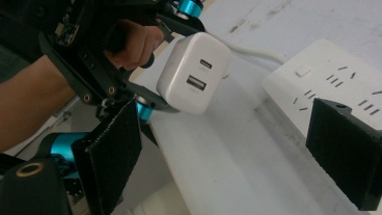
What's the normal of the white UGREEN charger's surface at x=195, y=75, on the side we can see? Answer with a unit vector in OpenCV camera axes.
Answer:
[0.27, 0.11, -0.96]
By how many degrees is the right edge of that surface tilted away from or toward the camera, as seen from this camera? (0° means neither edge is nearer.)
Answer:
Away from the camera by 17 deg.
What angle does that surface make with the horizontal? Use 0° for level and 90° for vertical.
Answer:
68 deg.
